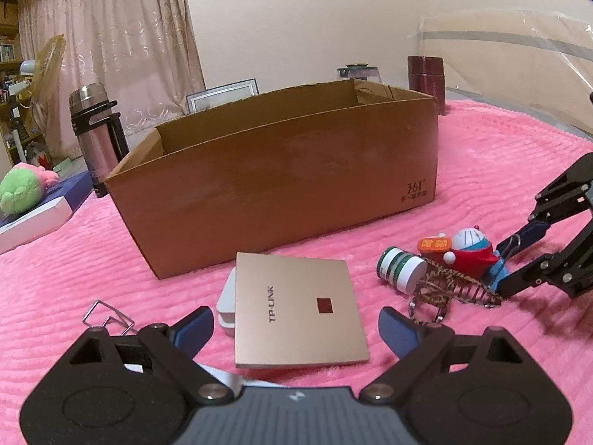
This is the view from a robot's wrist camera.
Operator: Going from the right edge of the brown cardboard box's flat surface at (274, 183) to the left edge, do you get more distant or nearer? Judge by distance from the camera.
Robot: Nearer
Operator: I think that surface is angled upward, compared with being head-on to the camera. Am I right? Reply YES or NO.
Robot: NO
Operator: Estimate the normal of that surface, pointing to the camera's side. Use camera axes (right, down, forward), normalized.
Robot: x=0.22, y=0.52, z=-0.83
